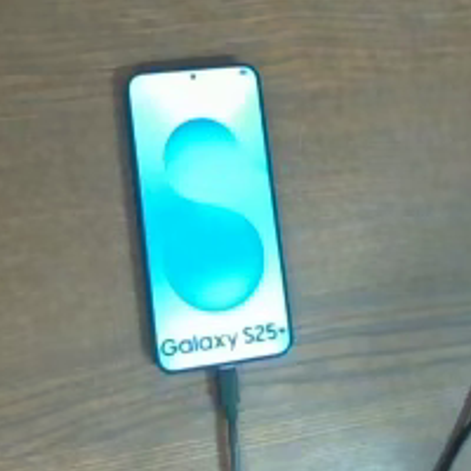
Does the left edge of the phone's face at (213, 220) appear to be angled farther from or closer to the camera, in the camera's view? closer
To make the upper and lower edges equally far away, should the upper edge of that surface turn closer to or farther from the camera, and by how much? 0°
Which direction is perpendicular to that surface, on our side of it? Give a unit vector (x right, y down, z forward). [0.28, 0.01, -0.96]
